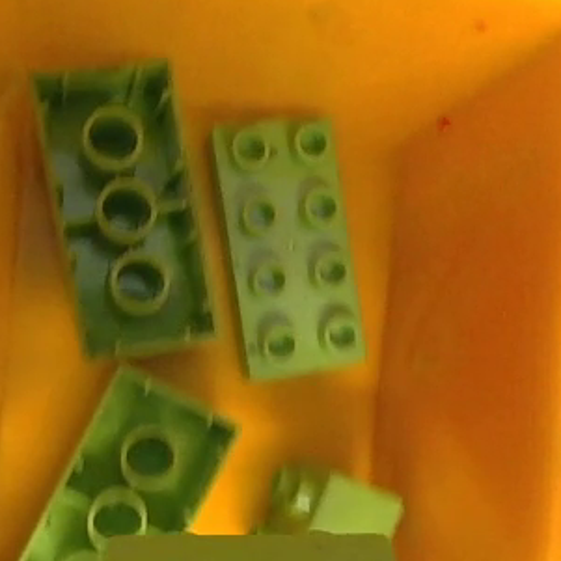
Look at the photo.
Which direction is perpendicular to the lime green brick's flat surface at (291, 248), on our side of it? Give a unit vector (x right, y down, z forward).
[0.24, -0.12, -0.96]
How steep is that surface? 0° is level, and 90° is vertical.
3 degrees
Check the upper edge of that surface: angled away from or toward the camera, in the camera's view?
away
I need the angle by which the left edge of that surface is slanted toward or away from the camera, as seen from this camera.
toward by 15 degrees
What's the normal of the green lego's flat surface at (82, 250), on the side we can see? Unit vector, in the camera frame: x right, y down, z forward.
[0.27, -0.11, -0.96]
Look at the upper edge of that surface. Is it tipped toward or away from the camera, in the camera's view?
away
